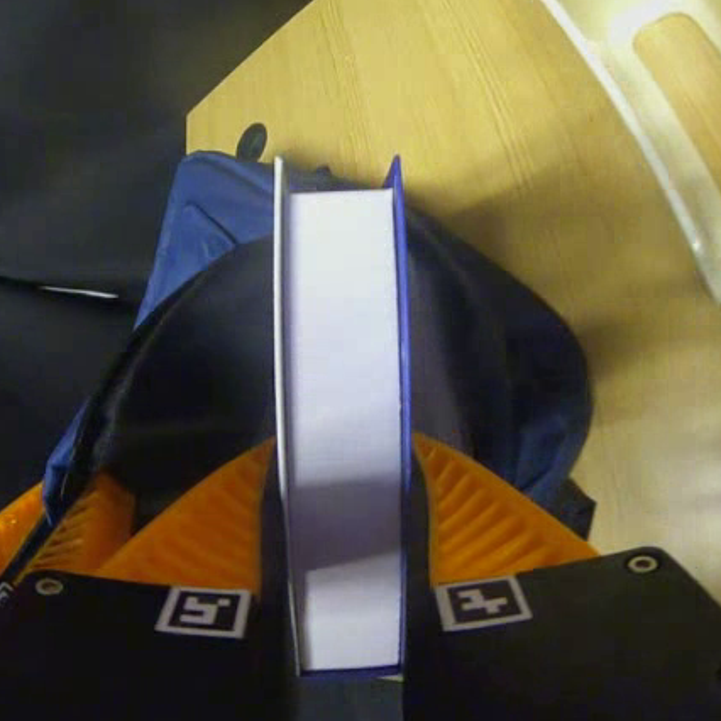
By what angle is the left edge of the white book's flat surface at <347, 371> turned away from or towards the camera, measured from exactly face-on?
Towards the camera by 3°.
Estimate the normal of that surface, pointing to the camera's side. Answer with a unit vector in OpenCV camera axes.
[0.08, 0.00, -1.00]
